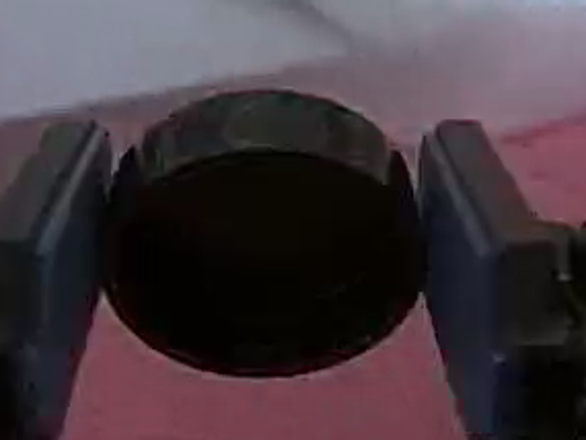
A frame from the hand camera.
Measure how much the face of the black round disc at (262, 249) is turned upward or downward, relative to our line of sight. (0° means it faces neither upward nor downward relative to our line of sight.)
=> Down by 28°.
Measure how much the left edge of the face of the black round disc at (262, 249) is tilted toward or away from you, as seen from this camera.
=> Toward by 1°.
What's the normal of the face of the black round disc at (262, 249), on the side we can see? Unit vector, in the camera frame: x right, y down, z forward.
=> (0.03, 0.45, -0.89)
